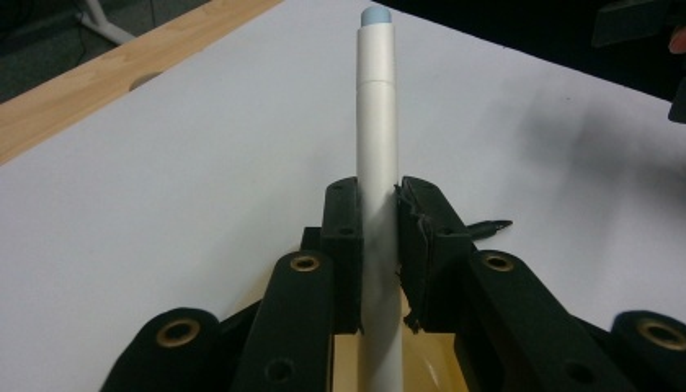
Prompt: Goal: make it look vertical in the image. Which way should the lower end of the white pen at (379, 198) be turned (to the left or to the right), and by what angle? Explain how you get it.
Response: Ends: lower (384, 391); upper (373, 7)
Result: turn it to the left by 2°

